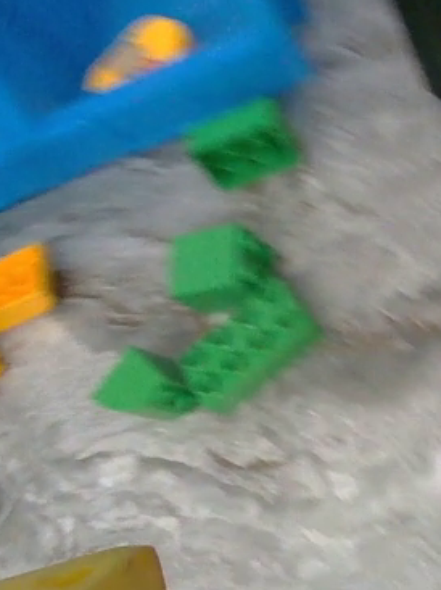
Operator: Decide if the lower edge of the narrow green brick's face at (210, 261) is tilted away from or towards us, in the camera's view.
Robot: Towards.
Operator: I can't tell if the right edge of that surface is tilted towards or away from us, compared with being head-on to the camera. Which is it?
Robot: Towards.
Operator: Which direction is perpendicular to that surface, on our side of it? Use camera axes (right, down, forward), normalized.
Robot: [-0.55, -0.29, -0.78]
